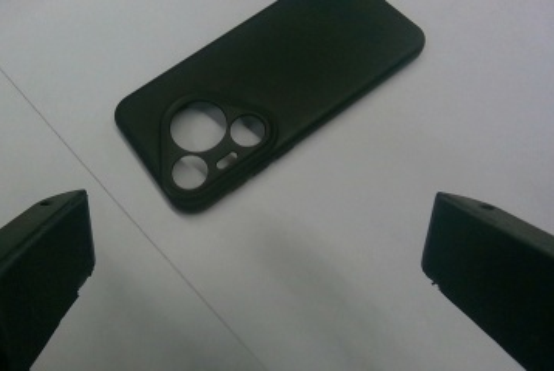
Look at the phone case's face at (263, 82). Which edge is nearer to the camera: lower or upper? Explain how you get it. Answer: Normal (right, down, forward): [0.08, -0.33, -0.94]
Result: the lower edge
